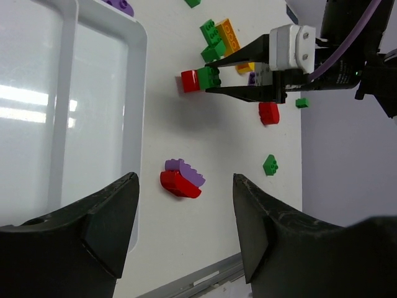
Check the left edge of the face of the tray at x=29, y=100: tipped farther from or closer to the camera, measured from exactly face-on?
Closer to the camera

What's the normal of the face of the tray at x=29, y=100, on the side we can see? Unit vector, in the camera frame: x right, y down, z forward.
(0.76, -0.03, -0.65)

